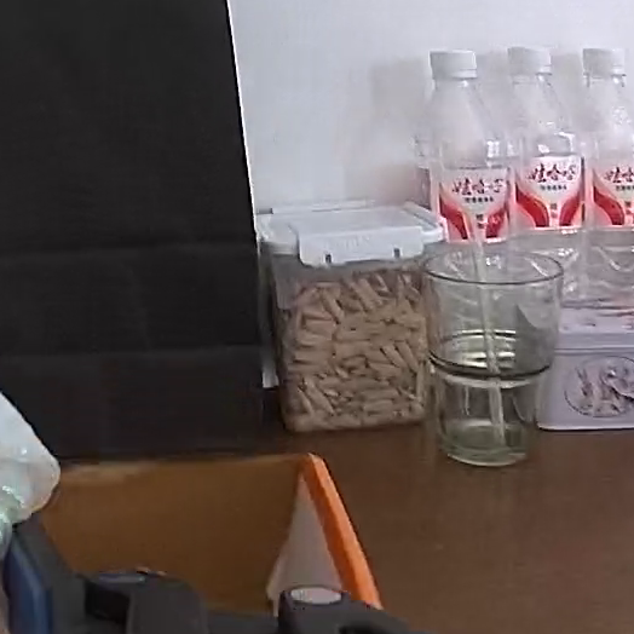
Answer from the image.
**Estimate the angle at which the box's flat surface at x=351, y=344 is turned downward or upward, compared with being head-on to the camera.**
20° down.

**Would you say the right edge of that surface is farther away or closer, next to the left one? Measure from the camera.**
Farther away.

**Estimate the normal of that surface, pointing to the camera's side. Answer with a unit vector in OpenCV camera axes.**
x=0.15, y=0.30, z=-0.94

